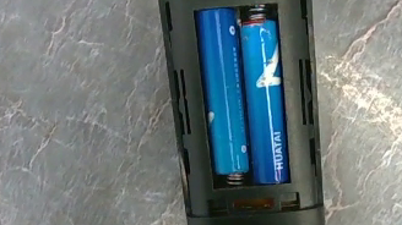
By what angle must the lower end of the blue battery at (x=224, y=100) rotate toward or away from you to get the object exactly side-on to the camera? Turn it away from me by 3°.
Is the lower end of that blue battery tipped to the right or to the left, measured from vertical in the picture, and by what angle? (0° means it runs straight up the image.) Right by 6°.
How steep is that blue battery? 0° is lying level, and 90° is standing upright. 1°.
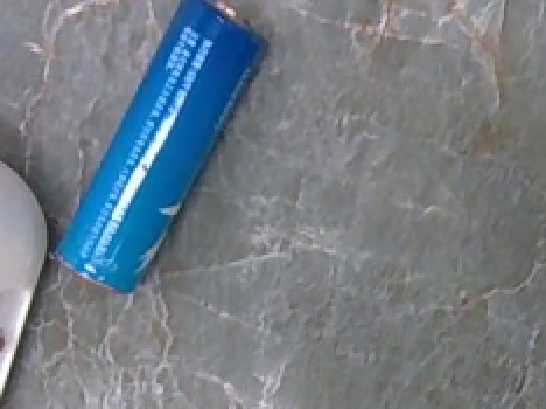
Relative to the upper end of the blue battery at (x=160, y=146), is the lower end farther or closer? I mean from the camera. Farther.
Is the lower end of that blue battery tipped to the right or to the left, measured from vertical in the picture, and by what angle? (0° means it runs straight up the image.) Left by 27°.
